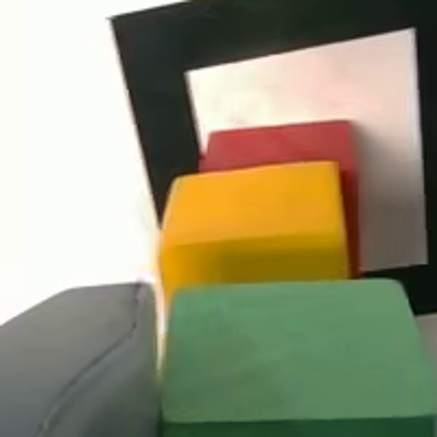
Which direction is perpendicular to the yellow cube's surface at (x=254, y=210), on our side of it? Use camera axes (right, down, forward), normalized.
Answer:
x=-0.11, y=-0.88, z=-0.46
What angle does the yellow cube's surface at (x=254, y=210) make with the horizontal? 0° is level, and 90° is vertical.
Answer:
86 degrees.
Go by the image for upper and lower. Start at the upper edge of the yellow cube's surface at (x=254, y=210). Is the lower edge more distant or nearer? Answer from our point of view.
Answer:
Nearer.
